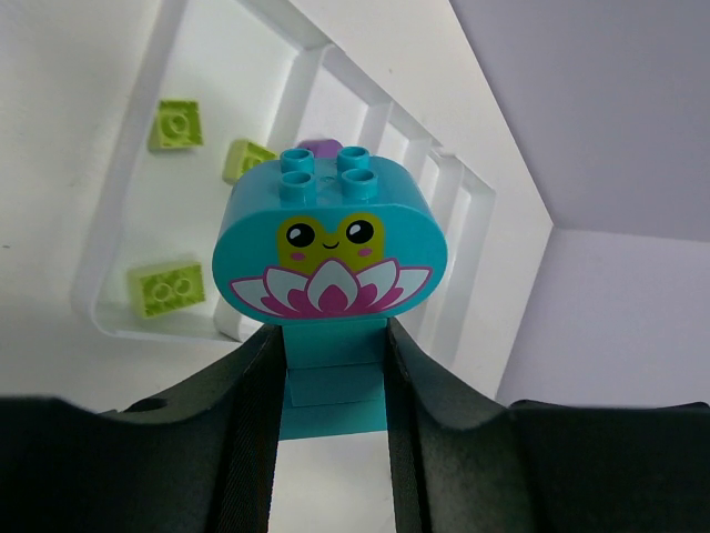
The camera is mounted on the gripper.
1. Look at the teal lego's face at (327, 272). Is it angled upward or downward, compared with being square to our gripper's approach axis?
upward
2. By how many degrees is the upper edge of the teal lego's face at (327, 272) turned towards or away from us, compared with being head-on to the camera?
towards us by 37°
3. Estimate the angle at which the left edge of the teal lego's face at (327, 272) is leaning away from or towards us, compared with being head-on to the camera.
towards us by 6°
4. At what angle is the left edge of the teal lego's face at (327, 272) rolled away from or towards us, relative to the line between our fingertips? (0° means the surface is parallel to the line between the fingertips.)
towards us by 8°
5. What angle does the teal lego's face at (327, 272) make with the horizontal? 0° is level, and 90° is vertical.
44°
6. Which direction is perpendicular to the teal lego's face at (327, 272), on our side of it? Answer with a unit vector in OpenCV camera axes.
(0.13, 0.60, -0.79)
